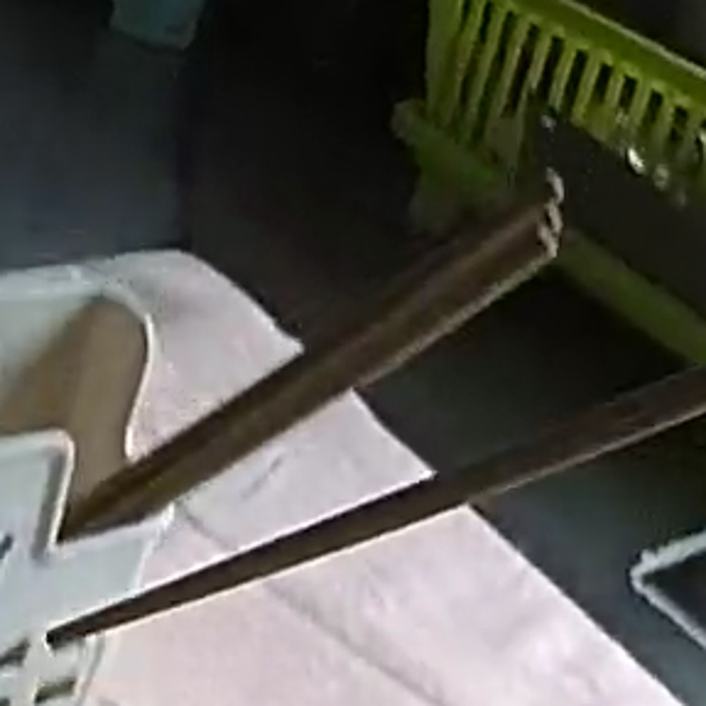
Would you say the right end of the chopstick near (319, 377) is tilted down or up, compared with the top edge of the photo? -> Up
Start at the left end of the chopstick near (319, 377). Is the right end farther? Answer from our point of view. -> No
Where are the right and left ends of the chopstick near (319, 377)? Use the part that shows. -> (570, 209) and (60, 536)
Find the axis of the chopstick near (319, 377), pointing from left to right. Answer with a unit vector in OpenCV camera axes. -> [0.82, -0.52, -0.25]
